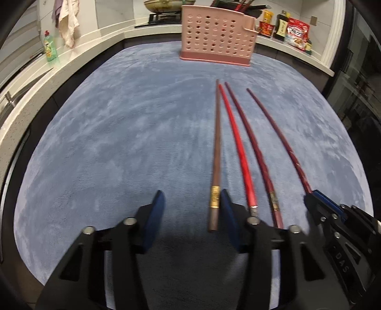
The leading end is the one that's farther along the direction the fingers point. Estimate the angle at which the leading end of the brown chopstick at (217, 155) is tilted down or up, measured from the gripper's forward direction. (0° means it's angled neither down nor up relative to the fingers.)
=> up by 41°
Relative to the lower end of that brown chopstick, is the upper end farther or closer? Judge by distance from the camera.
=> farther
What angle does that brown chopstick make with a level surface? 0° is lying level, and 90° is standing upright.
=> 0°
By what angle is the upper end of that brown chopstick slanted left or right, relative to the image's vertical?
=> right by 2°
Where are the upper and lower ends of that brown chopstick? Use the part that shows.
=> (217, 79) and (211, 231)
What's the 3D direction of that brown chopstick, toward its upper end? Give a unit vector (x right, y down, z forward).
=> [0.13, -0.82, 0.55]
